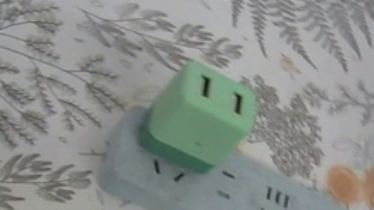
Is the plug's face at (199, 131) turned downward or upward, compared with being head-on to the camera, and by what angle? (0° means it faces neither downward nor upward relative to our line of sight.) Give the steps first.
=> Normal (right, down, forward): x=-0.12, y=0.72, z=-0.68
Result: 49° downward
